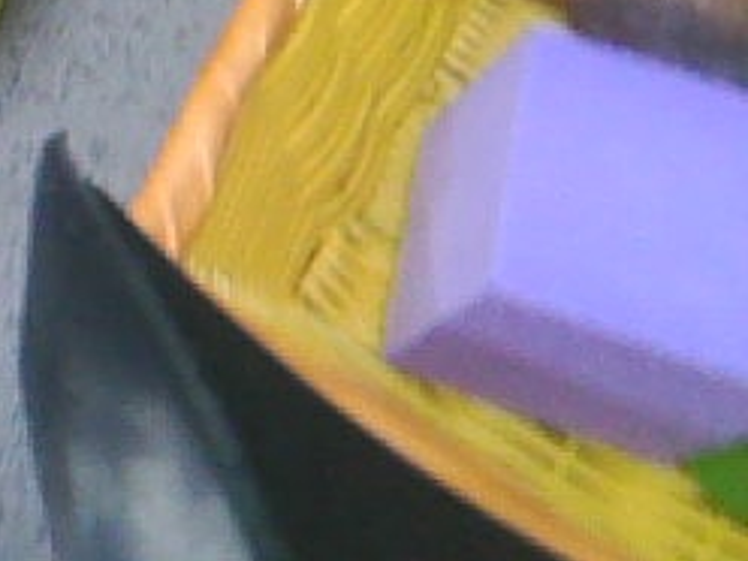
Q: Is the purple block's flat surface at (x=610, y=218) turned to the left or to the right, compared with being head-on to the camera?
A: To the right.
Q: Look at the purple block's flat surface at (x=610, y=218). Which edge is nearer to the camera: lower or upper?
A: The lower edge.
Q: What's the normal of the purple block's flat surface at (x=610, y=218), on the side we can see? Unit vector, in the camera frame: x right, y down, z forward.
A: x=0.31, y=-0.30, z=-0.90
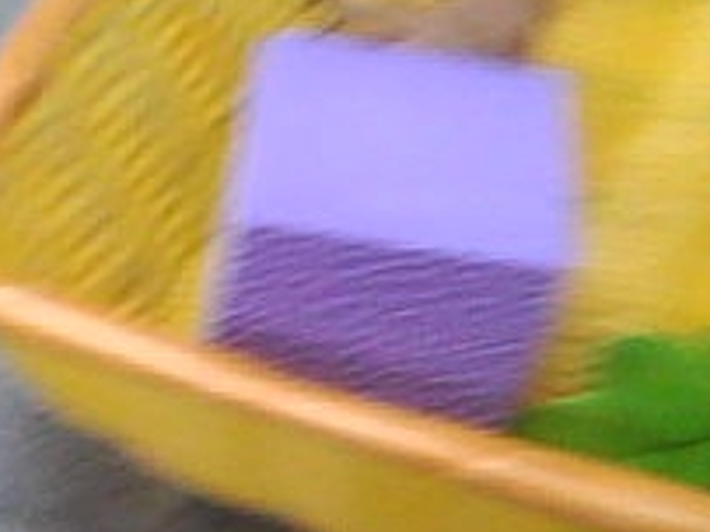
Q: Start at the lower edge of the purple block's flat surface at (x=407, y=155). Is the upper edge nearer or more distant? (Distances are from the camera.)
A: More distant.
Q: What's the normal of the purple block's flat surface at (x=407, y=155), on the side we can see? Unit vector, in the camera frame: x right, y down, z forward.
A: x=0.18, y=-0.72, z=-0.66
